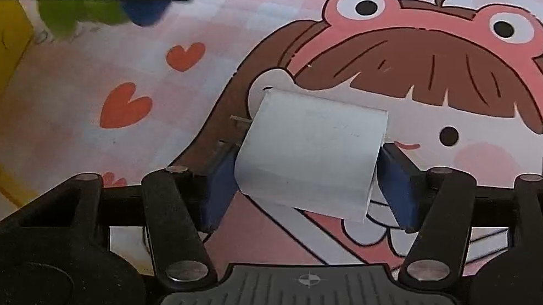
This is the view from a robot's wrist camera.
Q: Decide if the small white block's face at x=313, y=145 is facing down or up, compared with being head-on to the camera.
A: Up
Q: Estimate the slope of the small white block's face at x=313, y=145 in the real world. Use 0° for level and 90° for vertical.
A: 5°
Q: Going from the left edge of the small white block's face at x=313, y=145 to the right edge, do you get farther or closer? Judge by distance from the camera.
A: Closer
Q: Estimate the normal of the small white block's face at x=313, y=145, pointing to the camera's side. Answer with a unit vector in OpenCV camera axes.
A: x=-0.24, y=-0.45, z=-0.86
